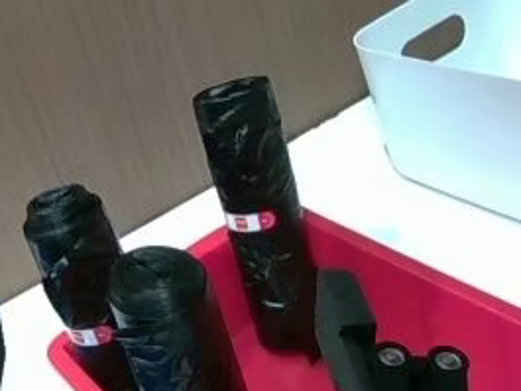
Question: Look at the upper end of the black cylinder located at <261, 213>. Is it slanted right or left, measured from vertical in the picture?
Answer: Left

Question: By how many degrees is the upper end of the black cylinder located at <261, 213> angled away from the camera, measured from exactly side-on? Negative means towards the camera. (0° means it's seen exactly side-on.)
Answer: -28

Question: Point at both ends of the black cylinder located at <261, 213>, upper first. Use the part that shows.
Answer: <231, 80> and <292, 356>

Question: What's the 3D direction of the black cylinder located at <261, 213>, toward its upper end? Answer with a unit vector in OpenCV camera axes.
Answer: x=-0.18, y=-0.88, z=-0.44

